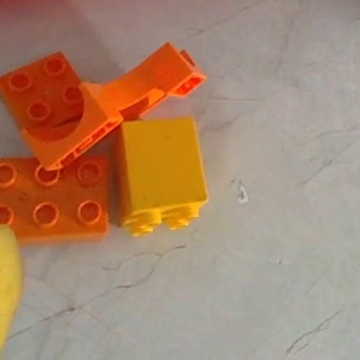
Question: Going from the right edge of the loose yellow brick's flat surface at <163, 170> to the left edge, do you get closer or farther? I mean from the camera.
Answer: Closer

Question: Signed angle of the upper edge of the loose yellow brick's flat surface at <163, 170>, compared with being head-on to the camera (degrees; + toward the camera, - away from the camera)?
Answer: -16

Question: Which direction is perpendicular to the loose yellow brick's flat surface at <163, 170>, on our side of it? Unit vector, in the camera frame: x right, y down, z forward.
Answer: (0.24, -0.25, -0.94)

